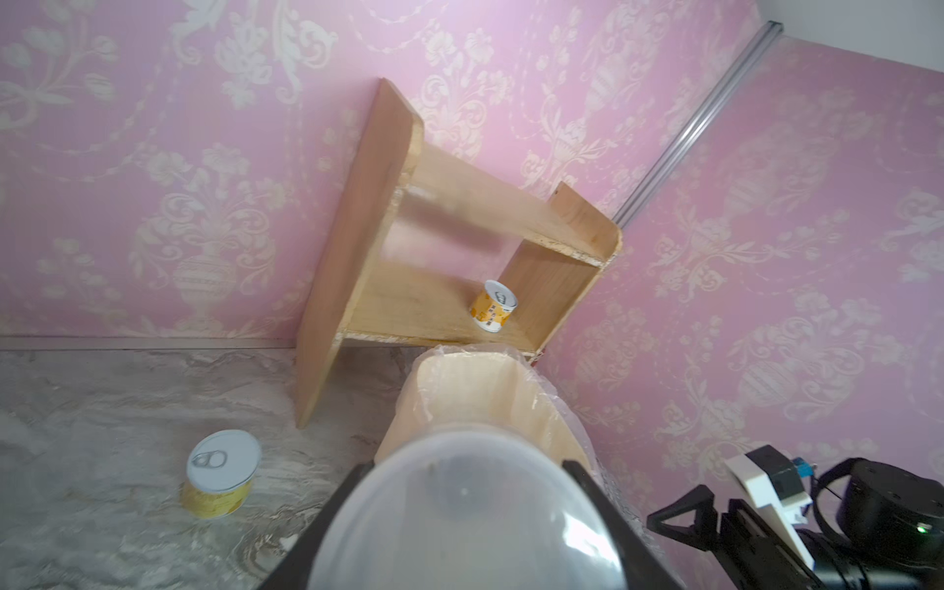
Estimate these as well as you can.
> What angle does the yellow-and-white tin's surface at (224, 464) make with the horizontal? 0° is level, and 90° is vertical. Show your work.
Normal (right, down, forward): x=0.48, y=-0.74, z=-0.47
Up: x=0.48, y=-0.75, z=-0.45
Result: 2 deg.
